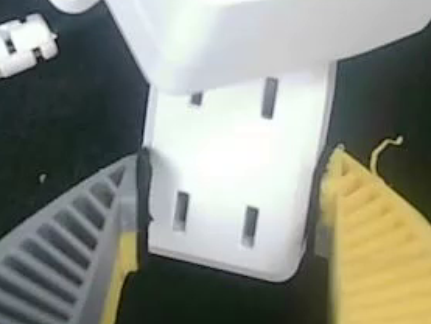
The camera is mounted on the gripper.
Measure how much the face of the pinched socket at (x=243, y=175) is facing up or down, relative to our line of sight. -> 13 degrees down
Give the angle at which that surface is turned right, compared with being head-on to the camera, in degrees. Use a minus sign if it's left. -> -6
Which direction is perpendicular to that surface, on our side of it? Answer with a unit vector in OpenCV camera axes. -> [-0.14, 0.20, -0.97]
